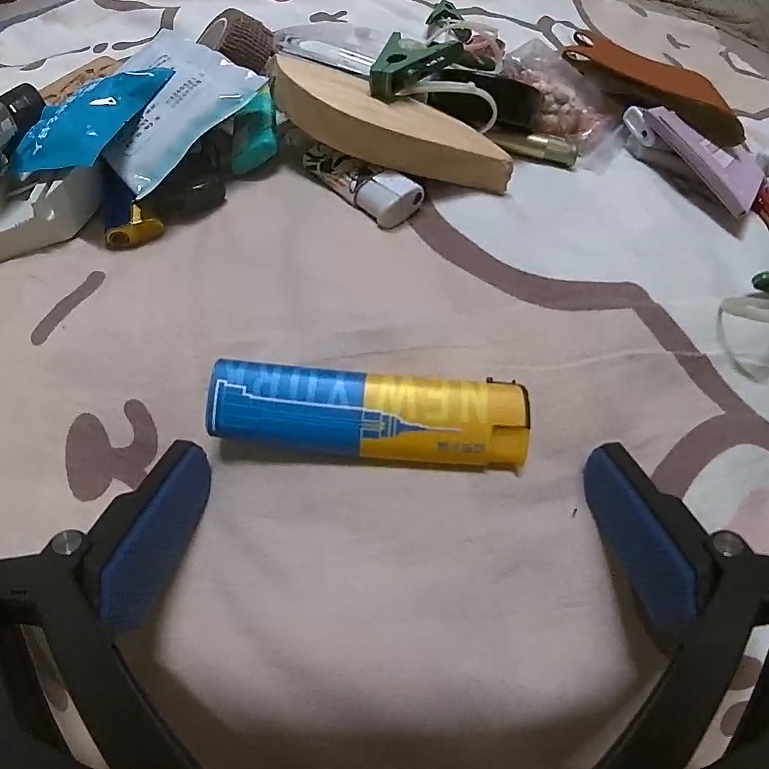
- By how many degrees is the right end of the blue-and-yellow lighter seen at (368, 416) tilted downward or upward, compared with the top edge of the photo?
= 7 degrees down
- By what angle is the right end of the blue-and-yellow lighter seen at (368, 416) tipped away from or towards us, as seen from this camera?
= 0 degrees
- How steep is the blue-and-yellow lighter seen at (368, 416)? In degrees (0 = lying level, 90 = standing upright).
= 2 degrees
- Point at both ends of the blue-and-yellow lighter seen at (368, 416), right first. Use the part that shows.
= (529, 431) and (207, 393)
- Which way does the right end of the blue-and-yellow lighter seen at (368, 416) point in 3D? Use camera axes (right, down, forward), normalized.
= (0.99, 0.12, 0.03)
